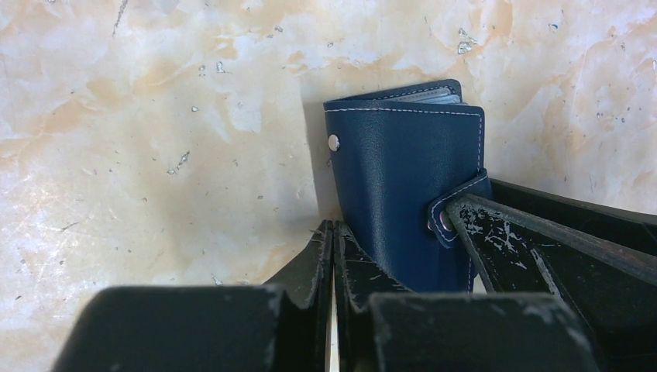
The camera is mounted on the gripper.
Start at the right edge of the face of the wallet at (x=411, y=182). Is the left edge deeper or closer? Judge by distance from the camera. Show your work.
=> Normal (right, down, forward): x=0.34, y=0.14, z=-0.93
Result: closer
